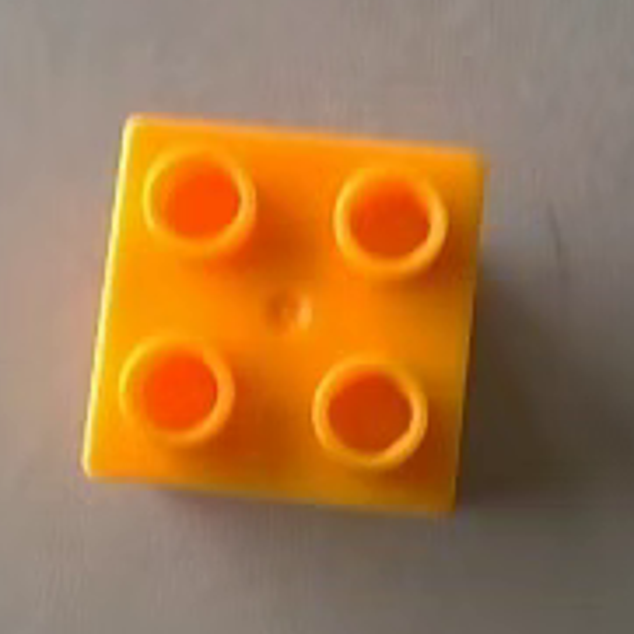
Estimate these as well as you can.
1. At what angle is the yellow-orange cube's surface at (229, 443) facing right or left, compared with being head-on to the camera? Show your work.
Normal (right, down, forward): x=0.07, y=-0.14, z=-0.99
Result: 1 degree right
